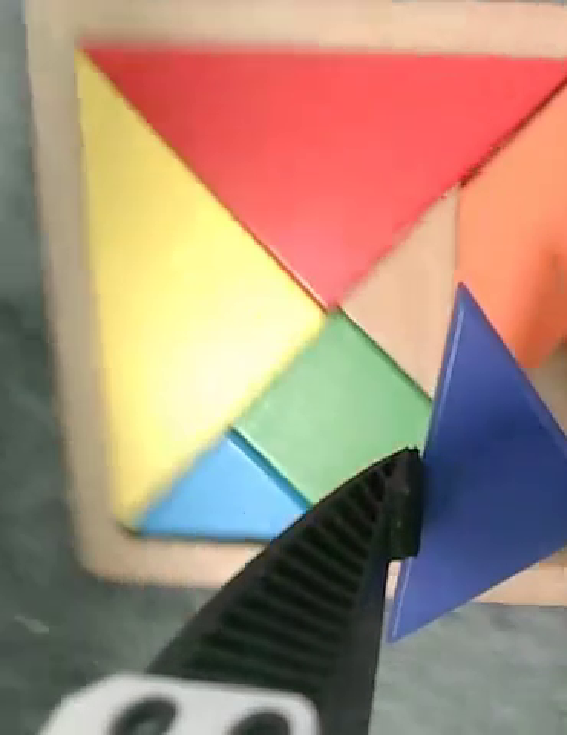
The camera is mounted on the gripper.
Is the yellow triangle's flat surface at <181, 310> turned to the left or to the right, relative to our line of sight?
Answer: left
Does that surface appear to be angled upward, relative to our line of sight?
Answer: no
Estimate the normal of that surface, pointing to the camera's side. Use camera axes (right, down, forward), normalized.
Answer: x=-0.37, y=0.20, z=-0.91
